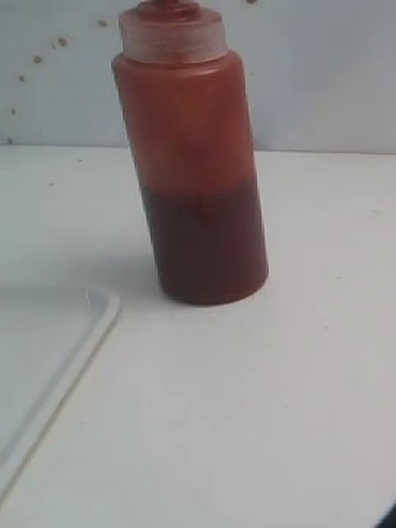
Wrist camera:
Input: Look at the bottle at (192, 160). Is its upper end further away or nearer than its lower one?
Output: Nearer.
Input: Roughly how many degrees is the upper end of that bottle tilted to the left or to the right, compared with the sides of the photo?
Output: Left by 9 degrees.
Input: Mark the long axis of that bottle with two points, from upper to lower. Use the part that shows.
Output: (167, 0) and (215, 304)
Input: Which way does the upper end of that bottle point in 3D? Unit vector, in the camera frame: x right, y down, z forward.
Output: x=-0.12, y=-0.88, z=-0.46
